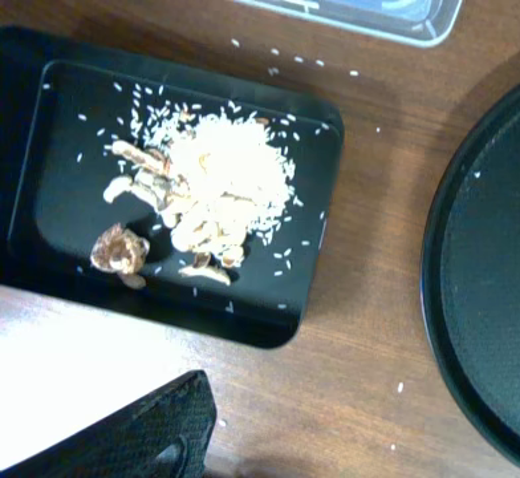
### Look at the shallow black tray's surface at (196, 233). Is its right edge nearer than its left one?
yes

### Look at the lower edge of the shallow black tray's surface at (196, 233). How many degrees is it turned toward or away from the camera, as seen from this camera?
1 deg away

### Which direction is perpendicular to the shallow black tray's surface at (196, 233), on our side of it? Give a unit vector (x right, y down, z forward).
x=-0.37, y=0.03, z=-0.93

